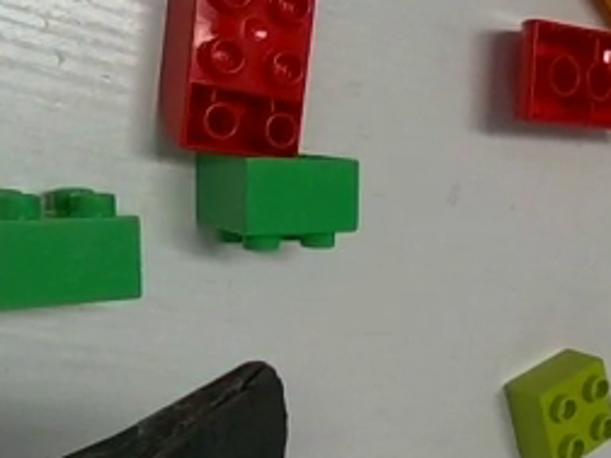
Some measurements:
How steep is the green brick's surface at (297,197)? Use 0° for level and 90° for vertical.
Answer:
1°
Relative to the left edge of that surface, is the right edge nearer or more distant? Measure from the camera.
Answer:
more distant
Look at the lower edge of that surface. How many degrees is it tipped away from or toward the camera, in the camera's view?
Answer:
4° away
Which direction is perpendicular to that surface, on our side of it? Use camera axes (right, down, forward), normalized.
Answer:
x=0.44, y=0.09, z=-0.89
